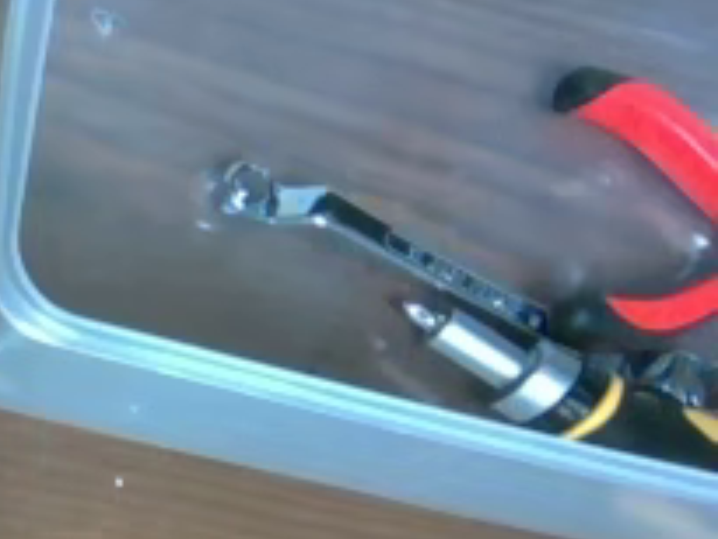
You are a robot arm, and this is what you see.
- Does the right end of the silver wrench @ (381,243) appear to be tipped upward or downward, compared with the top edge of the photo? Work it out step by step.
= Ends: right (553,323); left (226,170)
Result: down
